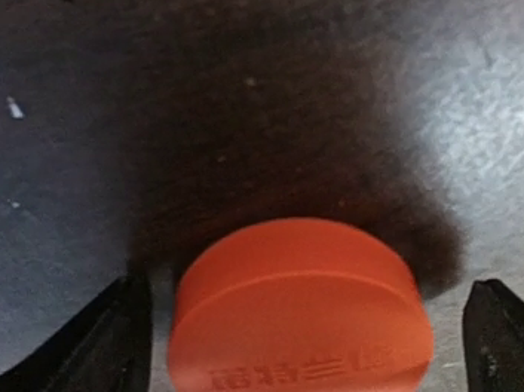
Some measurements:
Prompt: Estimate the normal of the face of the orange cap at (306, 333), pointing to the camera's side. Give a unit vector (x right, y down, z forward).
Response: (0.03, 0.44, -0.90)

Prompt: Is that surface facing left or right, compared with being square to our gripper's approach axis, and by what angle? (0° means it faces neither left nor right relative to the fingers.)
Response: right by 7 deg

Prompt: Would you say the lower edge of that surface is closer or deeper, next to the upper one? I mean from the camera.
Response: deeper

